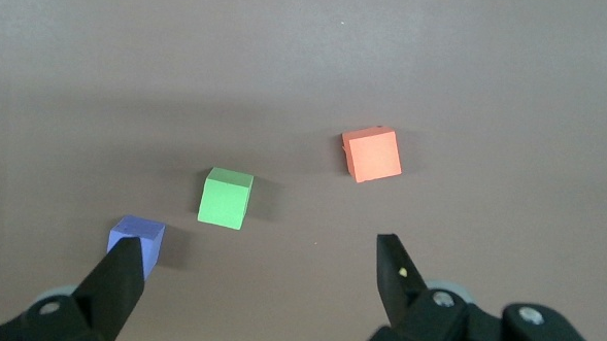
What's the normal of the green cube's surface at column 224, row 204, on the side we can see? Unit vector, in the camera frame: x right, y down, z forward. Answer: x=0.06, y=0.25, z=-0.97
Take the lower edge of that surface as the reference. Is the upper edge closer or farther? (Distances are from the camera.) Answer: closer
